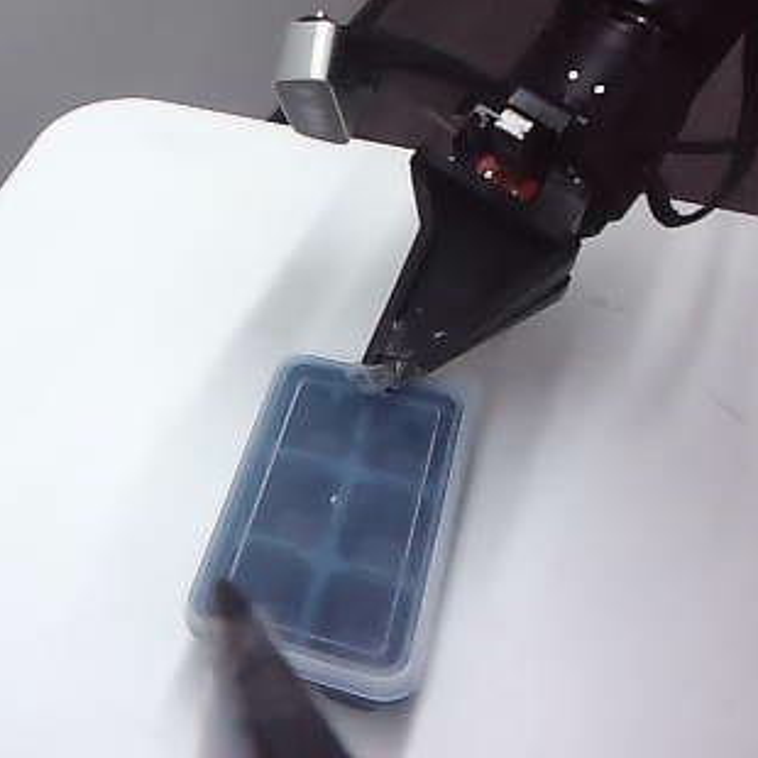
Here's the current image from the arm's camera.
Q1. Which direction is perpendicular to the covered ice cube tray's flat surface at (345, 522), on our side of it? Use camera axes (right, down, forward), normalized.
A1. x=0.06, y=-0.66, z=-0.75

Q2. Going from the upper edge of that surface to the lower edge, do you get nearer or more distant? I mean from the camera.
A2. nearer

